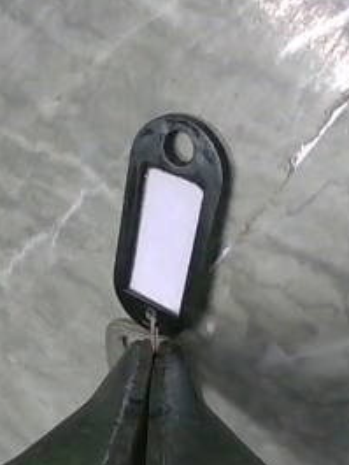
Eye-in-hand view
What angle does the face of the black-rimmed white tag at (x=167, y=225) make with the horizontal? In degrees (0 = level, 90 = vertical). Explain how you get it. Normal (right, down, forward): (-0.56, 0.30, -0.77)
Up: (-0.55, 0.33, -0.76)
Result: 2 degrees
